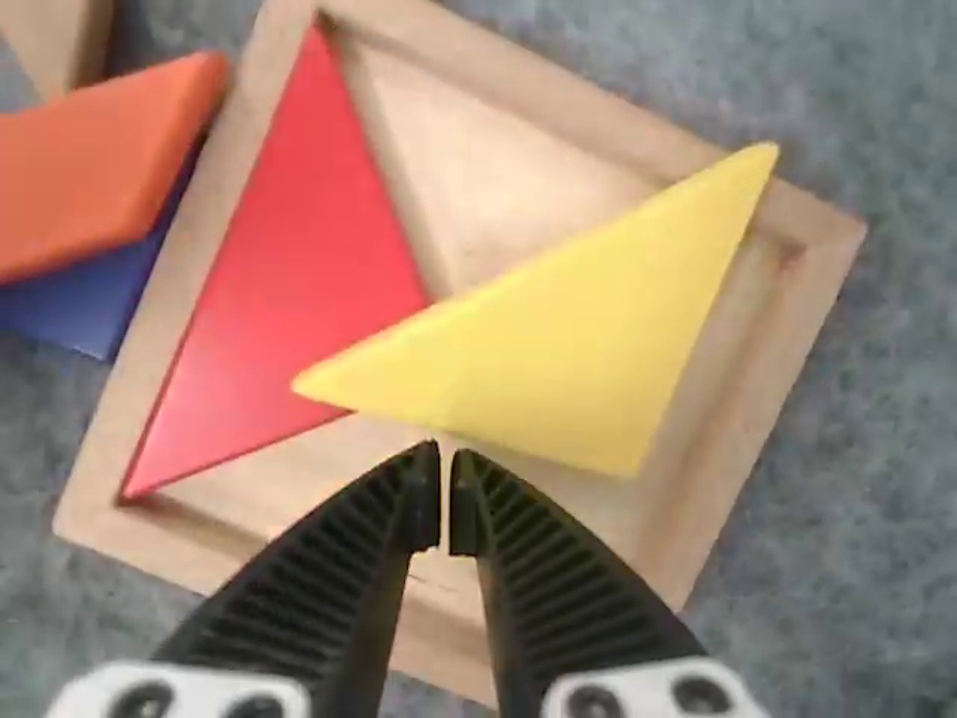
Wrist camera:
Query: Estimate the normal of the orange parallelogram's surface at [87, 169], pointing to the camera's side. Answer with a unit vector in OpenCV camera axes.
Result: x=0.10, y=0.03, z=-0.99
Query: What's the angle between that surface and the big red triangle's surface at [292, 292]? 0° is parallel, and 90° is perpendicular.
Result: 6°
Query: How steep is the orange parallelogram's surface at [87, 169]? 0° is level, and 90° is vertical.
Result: 5°
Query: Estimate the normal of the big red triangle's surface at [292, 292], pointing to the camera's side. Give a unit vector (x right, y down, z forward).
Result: x=0.05, y=0.13, z=-0.99
